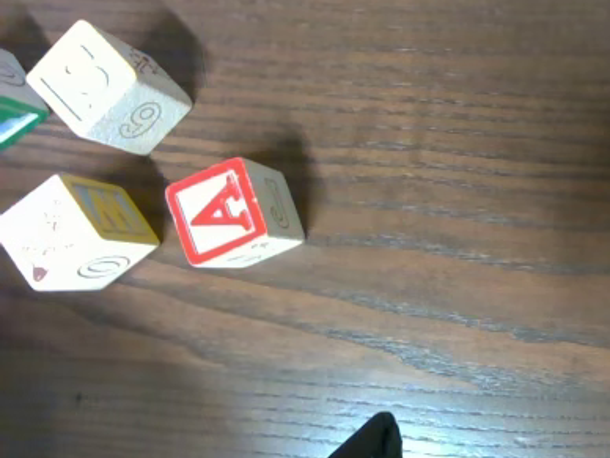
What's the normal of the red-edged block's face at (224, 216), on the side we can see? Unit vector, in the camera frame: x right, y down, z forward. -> x=-0.42, y=-0.08, z=-0.90
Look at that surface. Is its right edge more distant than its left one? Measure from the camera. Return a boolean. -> False
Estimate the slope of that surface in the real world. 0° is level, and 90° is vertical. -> 1 deg
